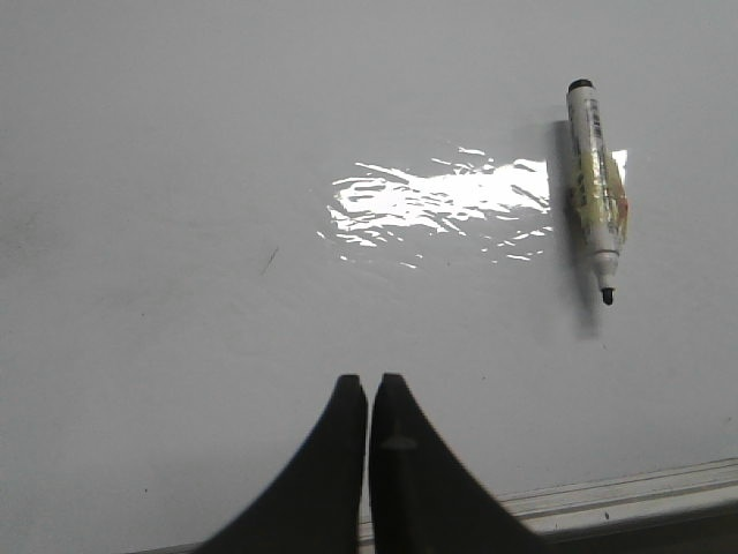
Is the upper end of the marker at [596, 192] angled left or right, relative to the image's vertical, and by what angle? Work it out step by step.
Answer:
Ends: upper [581, 79]; lower [612, 303]
Result: 8 degrees left
